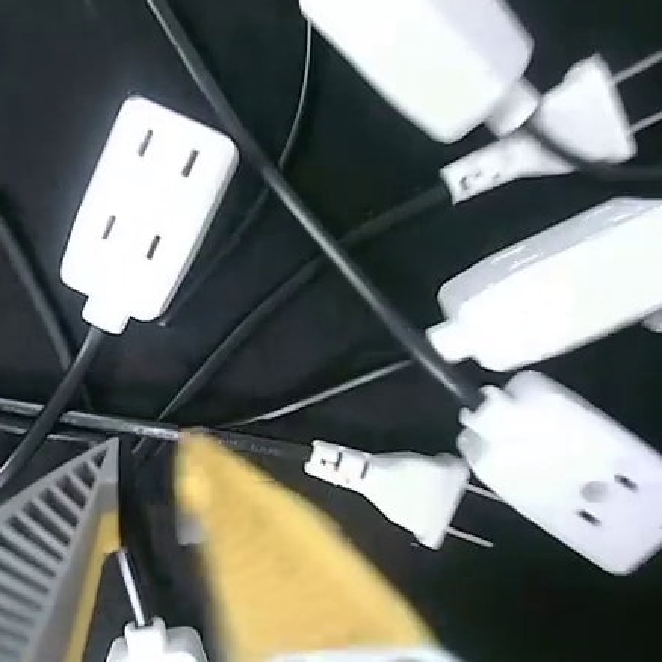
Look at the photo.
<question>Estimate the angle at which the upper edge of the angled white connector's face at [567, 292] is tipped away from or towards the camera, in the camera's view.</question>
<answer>Towards the camera by 8°.</answer>
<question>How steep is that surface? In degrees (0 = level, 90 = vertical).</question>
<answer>6°.</answer>
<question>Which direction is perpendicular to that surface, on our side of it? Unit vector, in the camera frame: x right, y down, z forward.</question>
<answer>[0.01, 0.18, -0.98]</answer>
